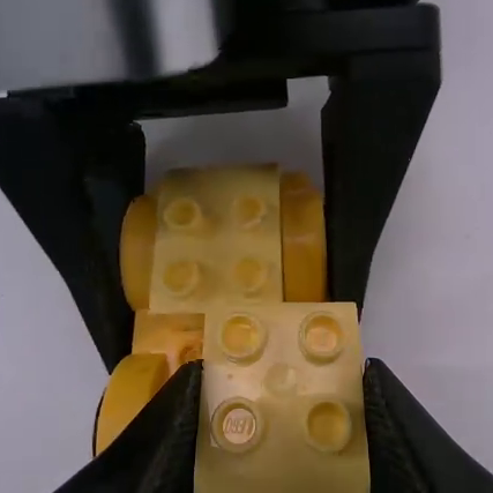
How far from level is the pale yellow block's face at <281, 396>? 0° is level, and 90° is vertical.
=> 3 degrees.
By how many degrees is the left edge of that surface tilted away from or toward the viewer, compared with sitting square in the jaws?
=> 0 degrees.
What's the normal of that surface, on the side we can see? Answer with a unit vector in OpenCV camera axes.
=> (-0.08, -0.44, -0.90)
